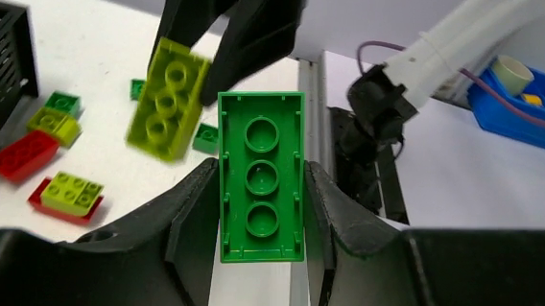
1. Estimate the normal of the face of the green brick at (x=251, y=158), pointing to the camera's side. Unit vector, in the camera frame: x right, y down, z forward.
(0.04, 0.06, -1.00)
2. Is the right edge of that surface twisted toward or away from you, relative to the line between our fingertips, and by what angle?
Away by 4 degrees
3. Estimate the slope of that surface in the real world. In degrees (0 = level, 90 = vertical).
47 degrees
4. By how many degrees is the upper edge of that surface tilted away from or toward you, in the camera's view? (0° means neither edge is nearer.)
Toward by 4 degrees
